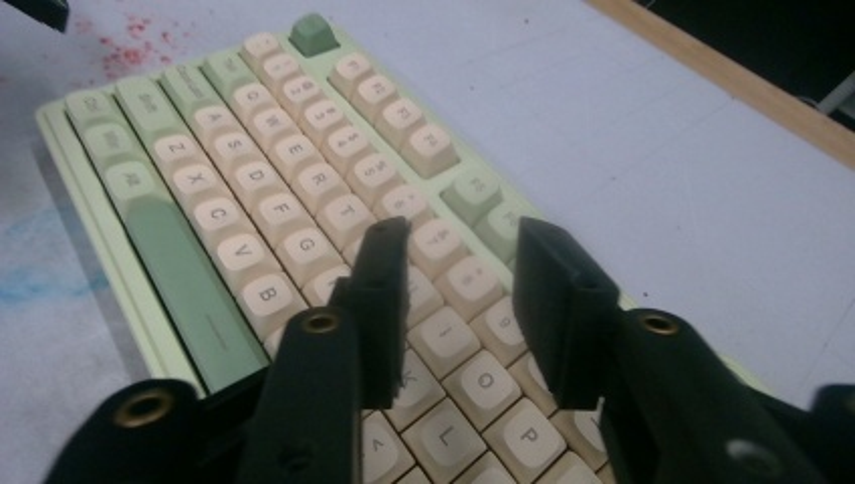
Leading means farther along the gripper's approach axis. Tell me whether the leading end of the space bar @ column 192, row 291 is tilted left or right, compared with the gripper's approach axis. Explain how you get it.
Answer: Ends: upper column 145, row 197; lower column 238, row 381
Axis, lower to upper (right, down, forward): x=-0.59, y=-0.70, z=0.40
Fingers: x=-0.01, y=-0.31, z=0.95
Result: left
